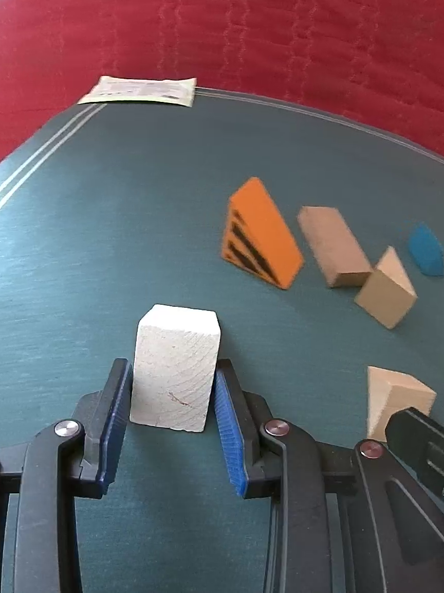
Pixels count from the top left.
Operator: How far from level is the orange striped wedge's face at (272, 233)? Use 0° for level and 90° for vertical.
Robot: 45 degrees
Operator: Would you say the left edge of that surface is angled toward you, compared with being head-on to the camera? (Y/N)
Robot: Y
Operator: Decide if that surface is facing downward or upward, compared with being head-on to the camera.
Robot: up
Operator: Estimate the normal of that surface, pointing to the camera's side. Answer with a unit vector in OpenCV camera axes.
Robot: x=0.69, y=-0.08, z=-0.72
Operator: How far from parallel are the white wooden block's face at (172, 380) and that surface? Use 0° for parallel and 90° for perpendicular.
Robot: 43 degrees
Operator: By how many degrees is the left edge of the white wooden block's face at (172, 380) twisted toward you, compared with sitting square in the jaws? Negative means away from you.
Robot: -6
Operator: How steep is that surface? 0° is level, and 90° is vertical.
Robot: 48 degrees
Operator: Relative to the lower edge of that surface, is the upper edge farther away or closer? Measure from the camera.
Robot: closer
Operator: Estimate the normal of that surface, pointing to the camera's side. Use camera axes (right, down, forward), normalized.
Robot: x=0.06, y=0.17, z=-0.98
